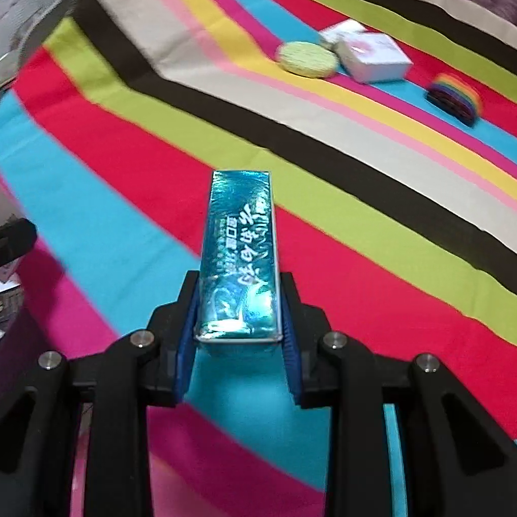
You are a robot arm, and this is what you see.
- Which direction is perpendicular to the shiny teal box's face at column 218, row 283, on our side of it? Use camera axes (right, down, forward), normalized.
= (0.06, -0.46, -0.88)
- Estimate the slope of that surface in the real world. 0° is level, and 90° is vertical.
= 5 degrees
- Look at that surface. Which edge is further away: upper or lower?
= upper
